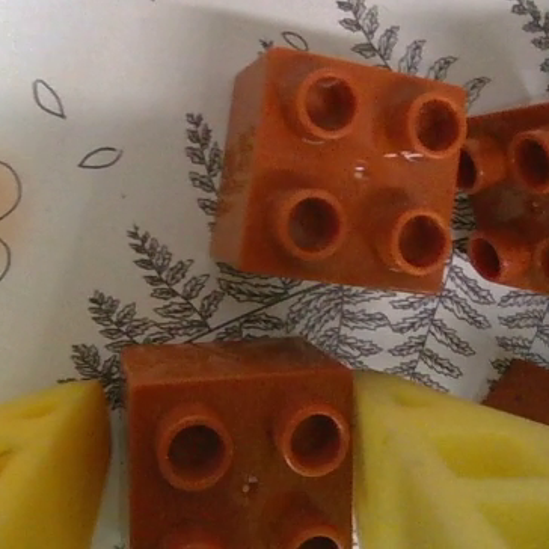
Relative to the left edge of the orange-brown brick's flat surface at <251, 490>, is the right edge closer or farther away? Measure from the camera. Farther away.
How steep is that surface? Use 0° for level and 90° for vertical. 5°.
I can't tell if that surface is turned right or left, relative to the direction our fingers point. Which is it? Right.
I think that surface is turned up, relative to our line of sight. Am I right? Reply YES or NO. NO
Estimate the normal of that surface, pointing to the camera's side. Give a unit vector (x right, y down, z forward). (0.25, 0.16, -0.96)
